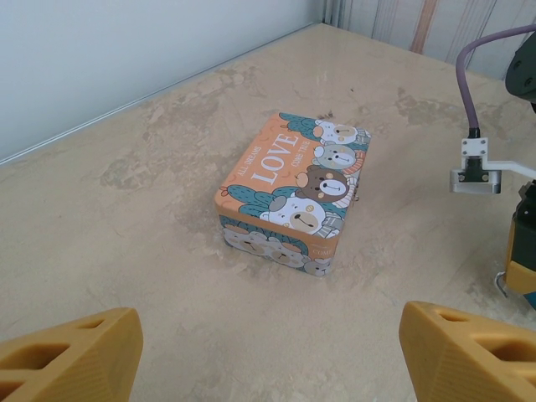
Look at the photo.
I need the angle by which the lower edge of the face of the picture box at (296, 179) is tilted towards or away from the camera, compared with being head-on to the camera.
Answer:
towards by 46°
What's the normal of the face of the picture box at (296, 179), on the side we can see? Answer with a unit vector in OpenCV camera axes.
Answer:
(-0.03, -0.67, -0.74)
